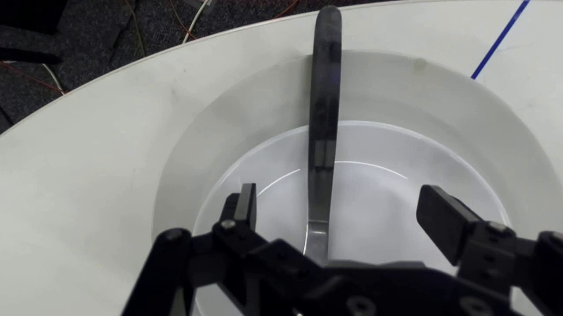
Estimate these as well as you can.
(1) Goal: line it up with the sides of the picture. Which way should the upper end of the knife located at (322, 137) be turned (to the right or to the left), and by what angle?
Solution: turn it to the left by 3°
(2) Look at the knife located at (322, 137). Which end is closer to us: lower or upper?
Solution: the upper end
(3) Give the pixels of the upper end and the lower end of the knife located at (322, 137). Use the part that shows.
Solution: (330, 6) and (315, 261)
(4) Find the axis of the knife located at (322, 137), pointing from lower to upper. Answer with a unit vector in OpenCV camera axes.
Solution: (0.02, -0.95, -0.33)
